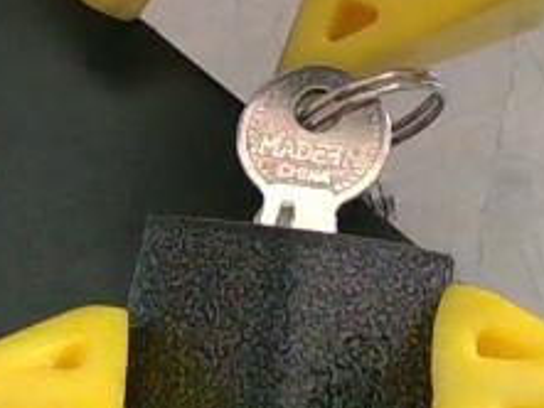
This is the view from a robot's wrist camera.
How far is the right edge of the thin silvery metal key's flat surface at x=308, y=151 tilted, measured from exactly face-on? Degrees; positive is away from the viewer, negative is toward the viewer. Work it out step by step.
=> Normal (right, down, forward): x=-0.04, y=-0.31, z=-0.95
Result: 0
